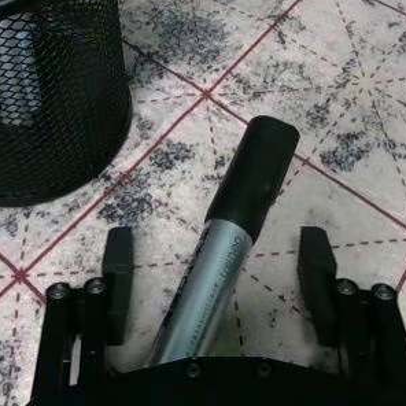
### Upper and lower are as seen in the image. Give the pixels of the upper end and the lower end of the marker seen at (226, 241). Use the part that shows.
(277, 120) and (169, 376)

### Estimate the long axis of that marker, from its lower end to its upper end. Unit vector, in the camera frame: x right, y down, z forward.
[0.40, -0.84, 0.36]

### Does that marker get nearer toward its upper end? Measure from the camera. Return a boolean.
false

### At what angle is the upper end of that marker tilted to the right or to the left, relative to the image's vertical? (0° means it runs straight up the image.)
to the right by 23°

